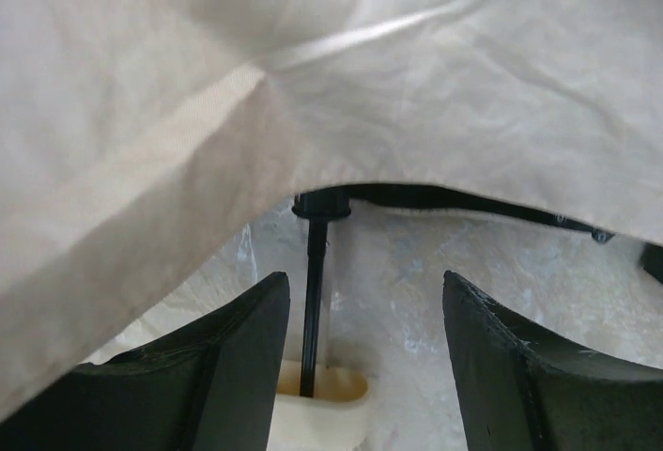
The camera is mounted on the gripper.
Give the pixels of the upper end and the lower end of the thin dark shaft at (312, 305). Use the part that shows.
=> (318, 220) and (307, 397)
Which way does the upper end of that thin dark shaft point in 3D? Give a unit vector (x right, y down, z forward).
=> (0.07, -0.97, -0.23)
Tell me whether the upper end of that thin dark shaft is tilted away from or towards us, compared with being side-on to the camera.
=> Towards
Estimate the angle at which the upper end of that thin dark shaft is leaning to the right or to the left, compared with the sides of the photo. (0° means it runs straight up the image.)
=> Right by 4 degrees
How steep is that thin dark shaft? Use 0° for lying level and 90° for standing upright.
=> 3 degrees
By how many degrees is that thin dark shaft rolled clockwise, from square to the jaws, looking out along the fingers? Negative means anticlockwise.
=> 6
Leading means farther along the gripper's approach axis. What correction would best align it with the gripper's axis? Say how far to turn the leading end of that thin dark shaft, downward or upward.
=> Turn it down by 57 degrees
